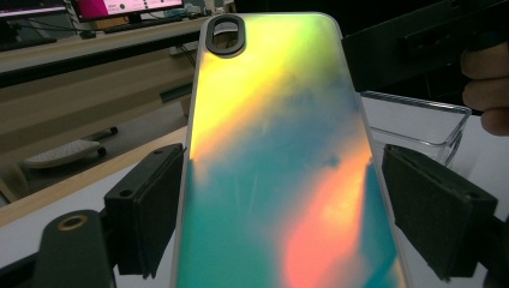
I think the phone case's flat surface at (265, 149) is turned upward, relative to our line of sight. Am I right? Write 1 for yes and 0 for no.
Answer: 1
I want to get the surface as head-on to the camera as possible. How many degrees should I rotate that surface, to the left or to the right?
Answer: turn it 3 deg to the left
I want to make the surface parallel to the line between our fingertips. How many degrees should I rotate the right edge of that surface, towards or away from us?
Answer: turn it 1 deg towards us
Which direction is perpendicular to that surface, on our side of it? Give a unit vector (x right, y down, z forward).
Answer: (0.01, -0.47, -0.88)
